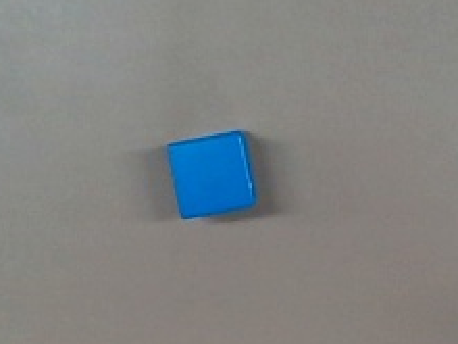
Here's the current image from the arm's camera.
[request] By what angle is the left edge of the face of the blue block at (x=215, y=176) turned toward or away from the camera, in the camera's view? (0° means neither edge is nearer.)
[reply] Away from the camera by 6°.
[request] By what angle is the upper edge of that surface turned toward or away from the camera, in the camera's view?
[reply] Toward the camera by 6°.
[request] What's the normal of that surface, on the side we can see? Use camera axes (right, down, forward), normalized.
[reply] x=-0.09, y=0.10, z=-0.99
